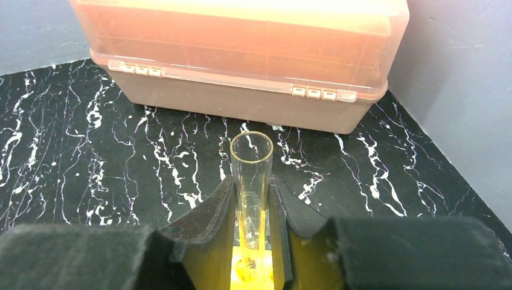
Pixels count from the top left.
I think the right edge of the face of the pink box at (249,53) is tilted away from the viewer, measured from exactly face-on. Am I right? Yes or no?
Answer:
No.
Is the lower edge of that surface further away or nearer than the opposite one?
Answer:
Further away.
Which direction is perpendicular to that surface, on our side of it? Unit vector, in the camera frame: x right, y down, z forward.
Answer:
x=-0.19, y=0.75, z=-0.63
